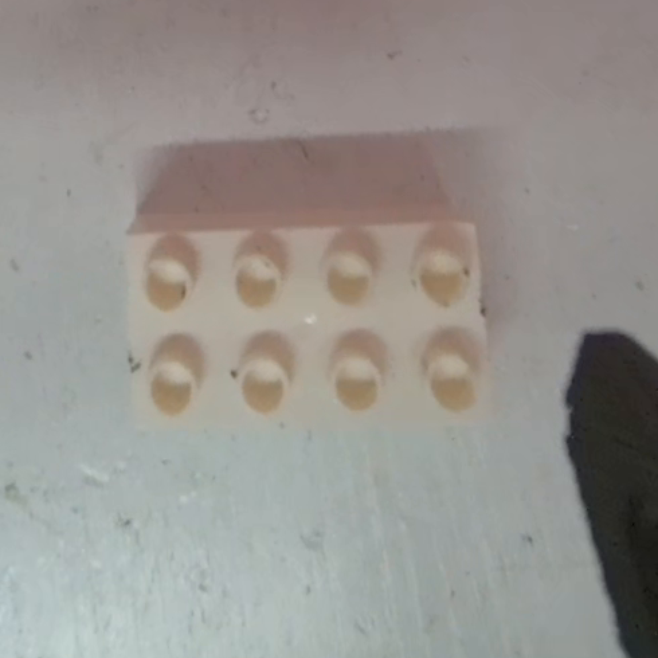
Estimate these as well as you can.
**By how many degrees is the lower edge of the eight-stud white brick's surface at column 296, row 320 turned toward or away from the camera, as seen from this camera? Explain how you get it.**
Normal (right, down, forward): (0.07, 0.27, -0.96)
Result: Away by 15°

